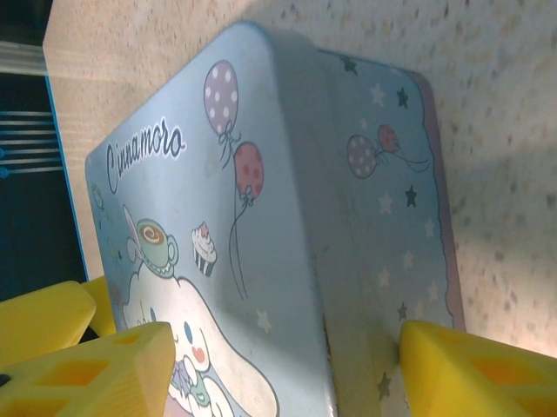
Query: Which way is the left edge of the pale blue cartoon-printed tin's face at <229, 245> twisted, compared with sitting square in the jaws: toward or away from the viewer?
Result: Away
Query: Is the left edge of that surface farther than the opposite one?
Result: Yes
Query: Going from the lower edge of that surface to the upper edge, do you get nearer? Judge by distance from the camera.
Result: Yes
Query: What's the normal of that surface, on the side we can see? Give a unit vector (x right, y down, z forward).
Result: (-0.74, 0.15, -0.65)
